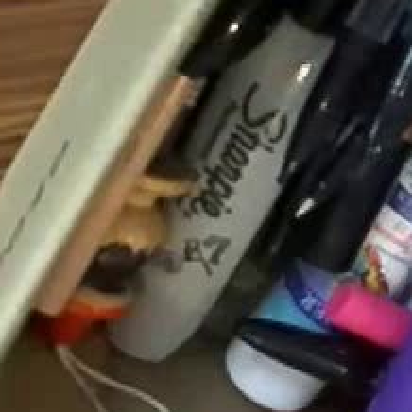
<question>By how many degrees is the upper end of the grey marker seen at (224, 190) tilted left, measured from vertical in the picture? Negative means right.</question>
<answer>-23</answer>
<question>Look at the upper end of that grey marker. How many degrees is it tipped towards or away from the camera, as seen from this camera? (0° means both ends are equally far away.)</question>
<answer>28 degrees towards</answer>
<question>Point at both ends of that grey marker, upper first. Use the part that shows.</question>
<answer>(296, 21) and (151, 363)</answer>
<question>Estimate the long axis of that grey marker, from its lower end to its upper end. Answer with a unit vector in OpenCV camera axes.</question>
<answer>x=0.33, y=-0.82, z=-0.47</answer>
